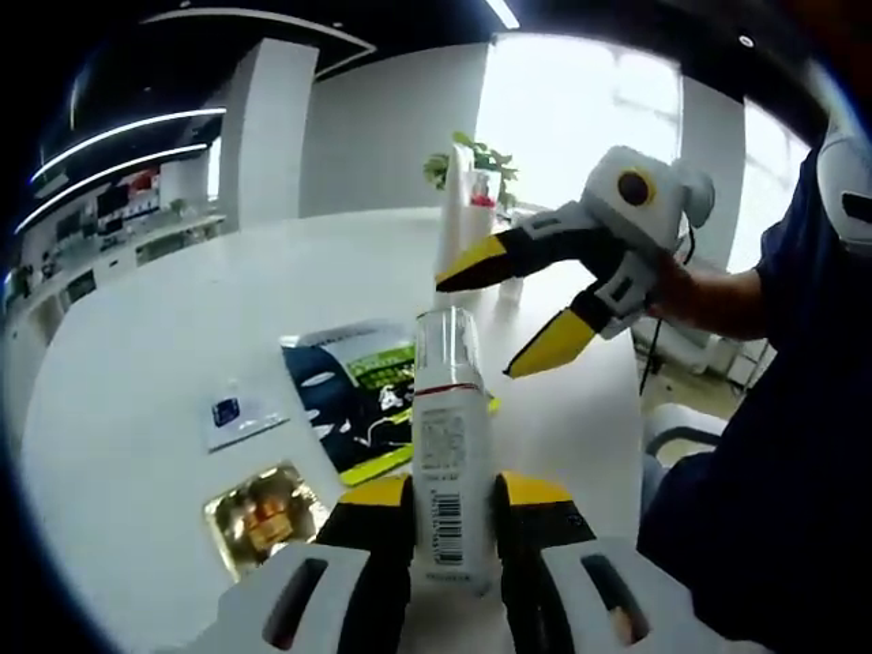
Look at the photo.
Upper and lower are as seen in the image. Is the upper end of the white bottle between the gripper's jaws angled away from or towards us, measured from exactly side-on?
Away
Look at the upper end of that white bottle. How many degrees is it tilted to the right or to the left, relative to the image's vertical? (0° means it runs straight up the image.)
3 degrees left
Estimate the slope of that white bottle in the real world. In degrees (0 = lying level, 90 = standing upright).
28 degrees
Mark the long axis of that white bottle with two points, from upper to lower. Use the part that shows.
(x=444, y=307) and (x=457, y=595)
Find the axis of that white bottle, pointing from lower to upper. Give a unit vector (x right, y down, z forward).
[-0.02, -0.83, 0.56]
